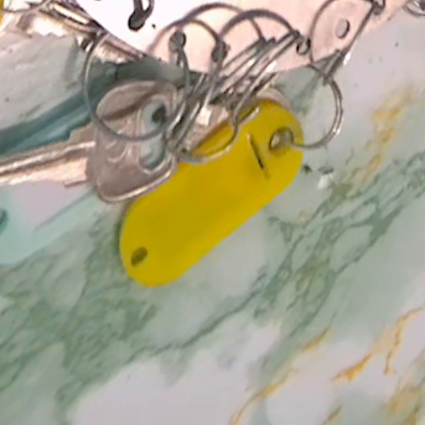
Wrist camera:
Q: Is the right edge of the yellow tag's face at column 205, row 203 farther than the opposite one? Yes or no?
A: yes
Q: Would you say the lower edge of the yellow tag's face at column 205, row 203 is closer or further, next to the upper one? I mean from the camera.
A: further
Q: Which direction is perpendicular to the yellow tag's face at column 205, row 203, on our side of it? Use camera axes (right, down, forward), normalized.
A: (0.35, 0.41, -0.85)
